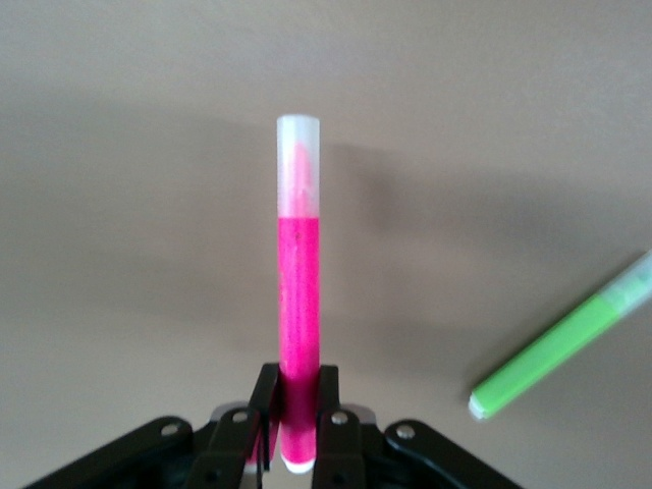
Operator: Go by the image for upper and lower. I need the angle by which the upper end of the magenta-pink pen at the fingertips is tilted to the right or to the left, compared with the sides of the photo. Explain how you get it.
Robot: Ends: upper 298,115; lower 298,473
Result: 0 deg
